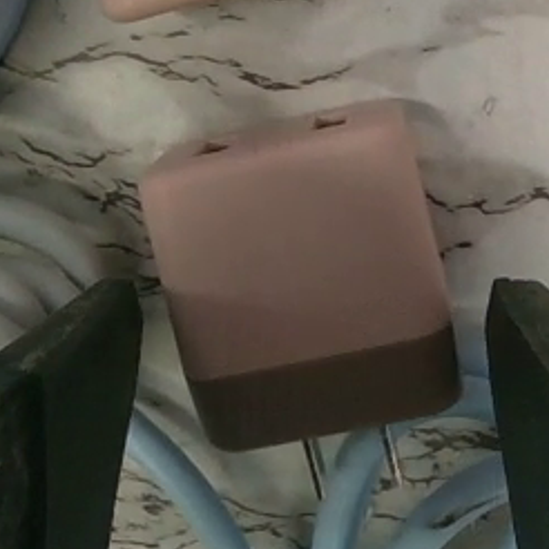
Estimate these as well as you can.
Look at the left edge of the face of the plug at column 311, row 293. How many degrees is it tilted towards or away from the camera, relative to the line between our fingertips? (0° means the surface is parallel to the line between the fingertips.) 3 degrees away.
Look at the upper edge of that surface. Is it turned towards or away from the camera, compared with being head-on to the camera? Towards.
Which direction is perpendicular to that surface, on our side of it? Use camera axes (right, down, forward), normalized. (-0.12, 0.32, -0.94)
